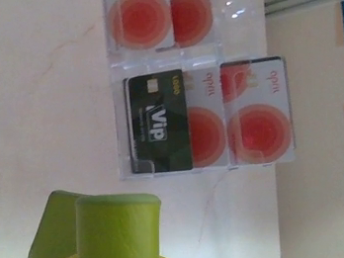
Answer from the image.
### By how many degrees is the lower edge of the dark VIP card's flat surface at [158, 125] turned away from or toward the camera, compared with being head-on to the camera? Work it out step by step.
Normal (right, down, forward): [-0.15, -0.08, -0.99]
Result: 5° toward

